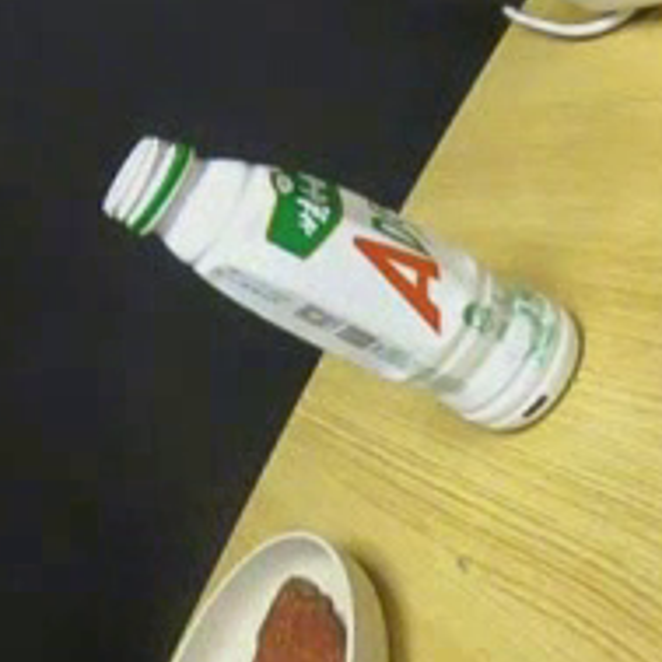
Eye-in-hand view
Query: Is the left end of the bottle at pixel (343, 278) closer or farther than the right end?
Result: Closer.
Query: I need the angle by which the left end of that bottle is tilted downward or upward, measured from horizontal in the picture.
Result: Upward by 27 deg.
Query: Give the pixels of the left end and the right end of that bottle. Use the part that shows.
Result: (117, 170) and (561, 397)
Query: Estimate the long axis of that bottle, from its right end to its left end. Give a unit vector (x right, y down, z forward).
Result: x=-0.84, y=-0.49, z=-0.24
